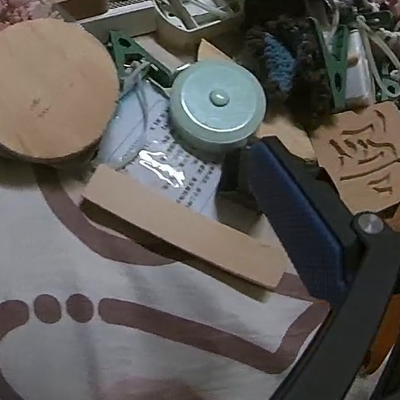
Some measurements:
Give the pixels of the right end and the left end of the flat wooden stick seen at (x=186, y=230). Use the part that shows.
(x=283, y=273) and (x=90, y=179)
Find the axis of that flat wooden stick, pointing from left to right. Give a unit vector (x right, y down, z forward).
[0.88, 0.46, 0.11]
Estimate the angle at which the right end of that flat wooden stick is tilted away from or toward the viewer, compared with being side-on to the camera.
7 degrees away from the viewer
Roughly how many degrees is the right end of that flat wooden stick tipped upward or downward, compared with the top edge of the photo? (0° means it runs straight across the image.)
26 degrees downward
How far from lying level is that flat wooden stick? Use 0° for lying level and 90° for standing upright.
3 degrees
